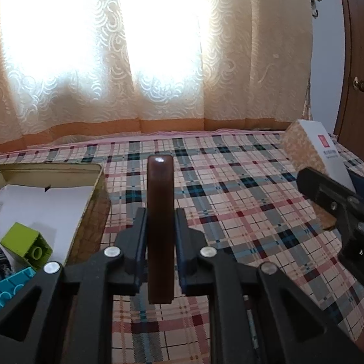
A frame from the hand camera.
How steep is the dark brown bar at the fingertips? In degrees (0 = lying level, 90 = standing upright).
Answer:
48°
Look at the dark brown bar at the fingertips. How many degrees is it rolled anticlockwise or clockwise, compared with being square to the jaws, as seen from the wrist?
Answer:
0°
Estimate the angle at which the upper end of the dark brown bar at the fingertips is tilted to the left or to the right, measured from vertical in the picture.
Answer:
0°
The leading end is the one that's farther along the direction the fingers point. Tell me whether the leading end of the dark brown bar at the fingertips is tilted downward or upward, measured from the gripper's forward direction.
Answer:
up
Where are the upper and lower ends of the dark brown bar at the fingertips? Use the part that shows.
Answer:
[160, 155] and [160, 303]
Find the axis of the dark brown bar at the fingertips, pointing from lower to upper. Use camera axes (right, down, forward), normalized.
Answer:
x=-0.01, y=-1.00, z=0.09
